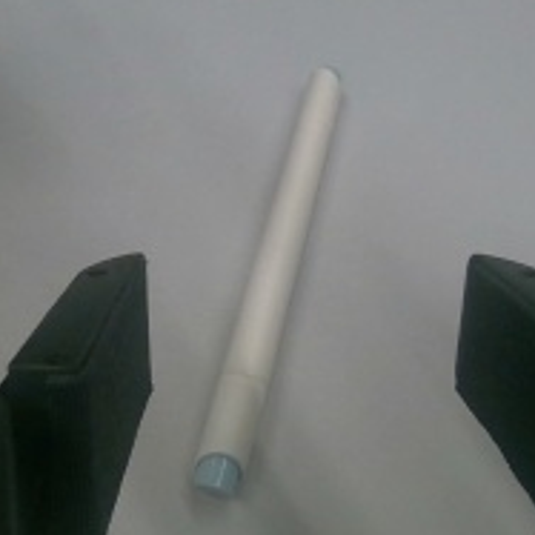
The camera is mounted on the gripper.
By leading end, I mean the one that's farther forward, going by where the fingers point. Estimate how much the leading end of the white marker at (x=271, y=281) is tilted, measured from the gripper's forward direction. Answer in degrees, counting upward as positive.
38
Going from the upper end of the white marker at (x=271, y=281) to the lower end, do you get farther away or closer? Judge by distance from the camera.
closer
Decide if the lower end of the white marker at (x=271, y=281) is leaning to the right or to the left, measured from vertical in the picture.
left
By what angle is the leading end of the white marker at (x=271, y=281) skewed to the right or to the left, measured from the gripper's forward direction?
right by 19 deg
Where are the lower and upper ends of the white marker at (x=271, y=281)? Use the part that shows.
(x=211, y=493) and (x=331, y=70)
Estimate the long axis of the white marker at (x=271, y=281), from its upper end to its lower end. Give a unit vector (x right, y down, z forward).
(-0.23, 0.81, -0.54)
